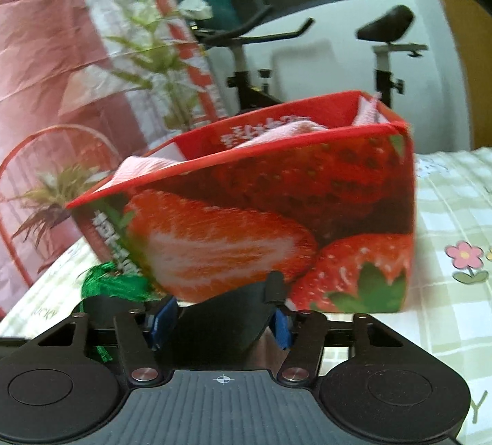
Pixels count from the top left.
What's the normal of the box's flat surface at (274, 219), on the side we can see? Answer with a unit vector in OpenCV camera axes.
[-0.33, 0.54, -0.77]
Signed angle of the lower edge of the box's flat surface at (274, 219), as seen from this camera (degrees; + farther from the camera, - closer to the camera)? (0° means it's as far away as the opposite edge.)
33
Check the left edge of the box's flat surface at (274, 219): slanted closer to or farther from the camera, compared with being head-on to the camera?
farther
